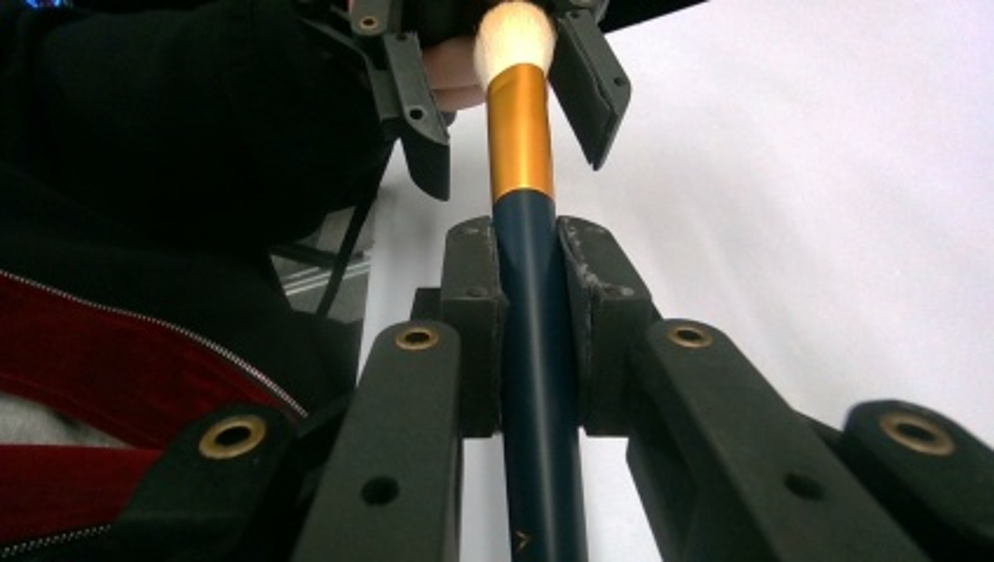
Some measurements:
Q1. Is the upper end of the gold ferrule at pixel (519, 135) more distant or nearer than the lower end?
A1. More distant

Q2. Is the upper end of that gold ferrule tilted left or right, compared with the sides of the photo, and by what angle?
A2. 4 degrees left

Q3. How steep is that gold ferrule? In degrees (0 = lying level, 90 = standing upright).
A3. 28 degrees

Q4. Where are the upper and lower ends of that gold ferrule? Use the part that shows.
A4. (514, 64) and (524, 200)

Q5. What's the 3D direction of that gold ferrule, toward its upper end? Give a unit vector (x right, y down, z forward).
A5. (-0.05, -0.96, 0.26)

